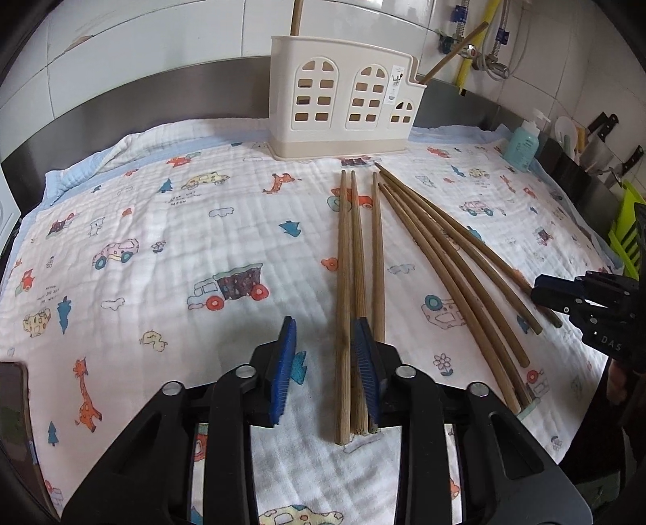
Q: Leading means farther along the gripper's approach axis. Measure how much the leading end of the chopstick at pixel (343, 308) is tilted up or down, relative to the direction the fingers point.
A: 35 degrees up
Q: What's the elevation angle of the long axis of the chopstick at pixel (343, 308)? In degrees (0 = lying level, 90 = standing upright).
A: 0 degrees
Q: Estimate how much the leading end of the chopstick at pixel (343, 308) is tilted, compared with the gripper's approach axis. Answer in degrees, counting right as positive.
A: 3
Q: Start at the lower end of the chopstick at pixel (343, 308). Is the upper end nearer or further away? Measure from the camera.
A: further away
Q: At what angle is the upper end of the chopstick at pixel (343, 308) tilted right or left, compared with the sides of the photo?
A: 0 degrees
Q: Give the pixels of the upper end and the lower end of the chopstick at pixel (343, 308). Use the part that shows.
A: (342, 170) and (341, 444)
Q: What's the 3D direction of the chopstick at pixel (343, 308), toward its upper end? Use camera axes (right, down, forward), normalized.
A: (0.05, -0.77, 0.63)
